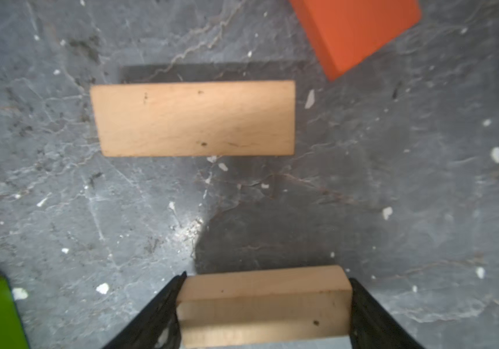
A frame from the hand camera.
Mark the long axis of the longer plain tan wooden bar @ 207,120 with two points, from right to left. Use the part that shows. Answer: 295,118 and 95,124
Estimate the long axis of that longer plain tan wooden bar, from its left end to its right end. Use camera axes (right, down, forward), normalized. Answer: x=0.99, y=-0.02, z=-0.13
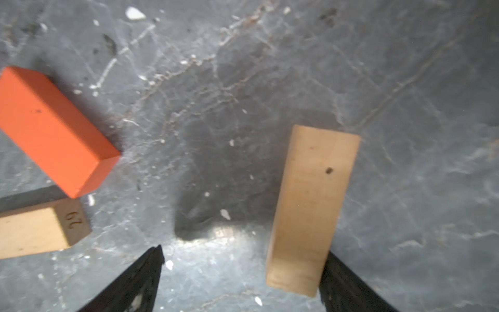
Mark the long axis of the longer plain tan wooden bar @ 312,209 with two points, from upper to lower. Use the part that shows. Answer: 335,130 and 286,297
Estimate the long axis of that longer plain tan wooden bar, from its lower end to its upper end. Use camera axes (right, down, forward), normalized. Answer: x=0.21, y=-0.96, z=-0.18
